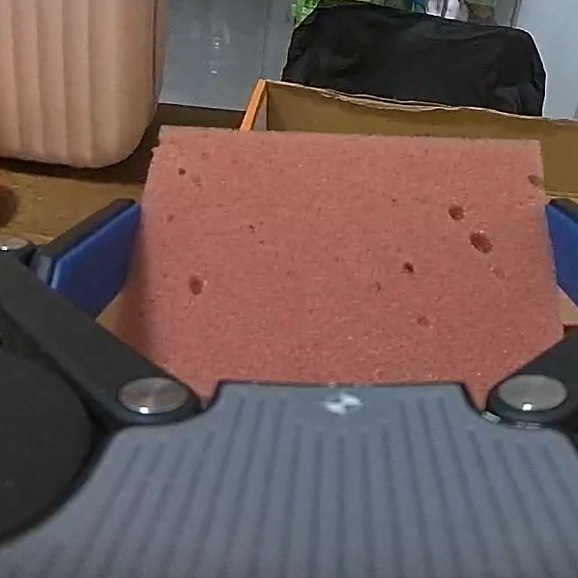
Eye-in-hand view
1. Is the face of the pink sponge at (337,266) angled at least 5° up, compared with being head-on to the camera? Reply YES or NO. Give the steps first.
Normal (right, down, forward): [-0.08, -0.44, -0.89]
Result: YES
